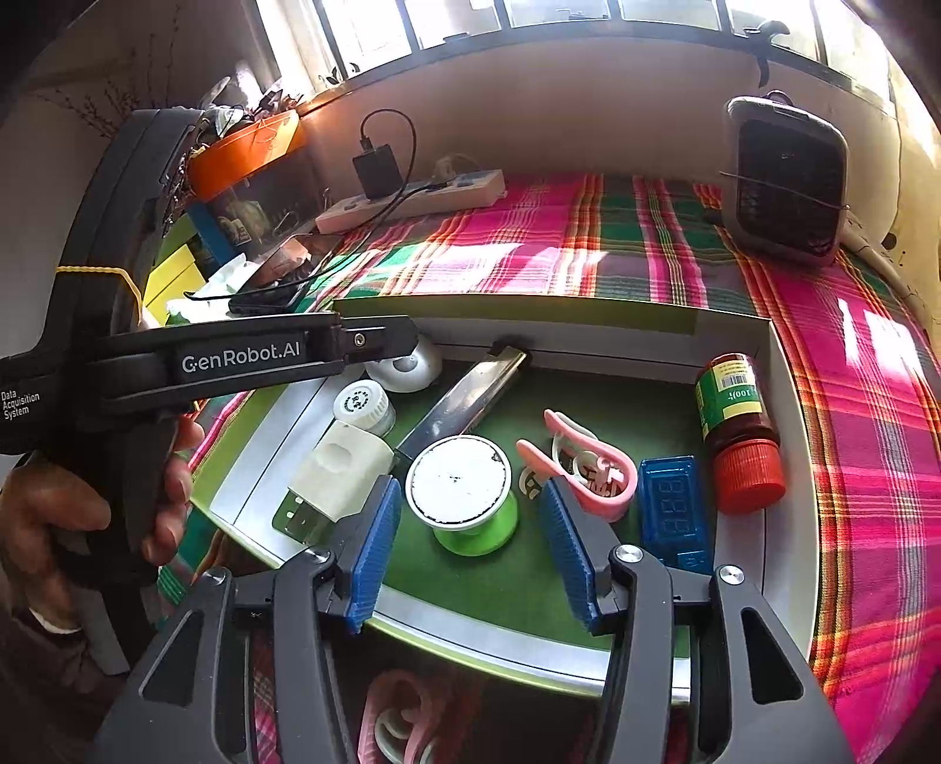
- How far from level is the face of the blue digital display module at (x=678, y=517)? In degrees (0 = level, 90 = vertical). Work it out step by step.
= Normal (right, down, forward): [-0.30, -0.66, -0.69]
Up: [-0.22, -0.68, -0.70]
Result: 5 degrees.
